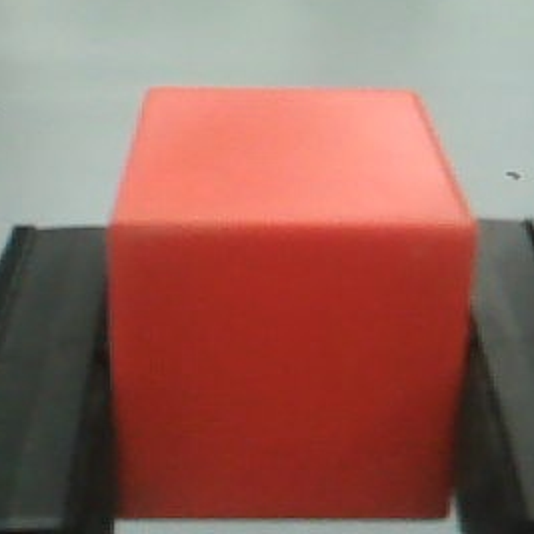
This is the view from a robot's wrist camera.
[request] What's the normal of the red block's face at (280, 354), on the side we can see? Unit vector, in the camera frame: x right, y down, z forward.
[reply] x=0.00, y=0.56, z=-0.83
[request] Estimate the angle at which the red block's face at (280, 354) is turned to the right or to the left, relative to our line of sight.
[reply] 1° to the right
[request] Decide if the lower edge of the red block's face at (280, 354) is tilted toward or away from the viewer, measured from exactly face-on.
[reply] away from the viewer
